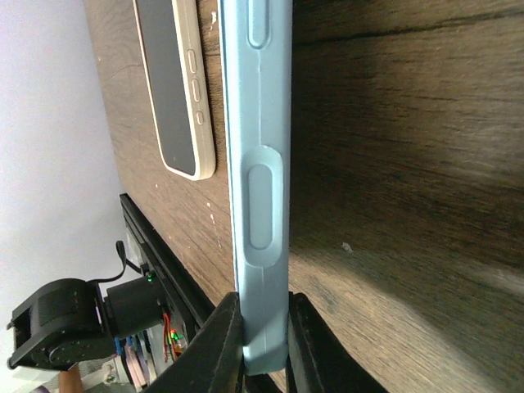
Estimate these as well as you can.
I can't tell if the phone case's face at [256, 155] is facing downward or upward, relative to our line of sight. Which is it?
downward
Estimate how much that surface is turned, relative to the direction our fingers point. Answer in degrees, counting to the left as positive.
-1
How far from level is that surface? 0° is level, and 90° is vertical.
58 degrees
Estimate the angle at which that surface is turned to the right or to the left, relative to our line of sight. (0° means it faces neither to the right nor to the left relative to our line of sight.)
to the left by 1 degree
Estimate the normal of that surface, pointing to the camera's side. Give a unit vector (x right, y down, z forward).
x=0.00, y=0.29, z=-0.96
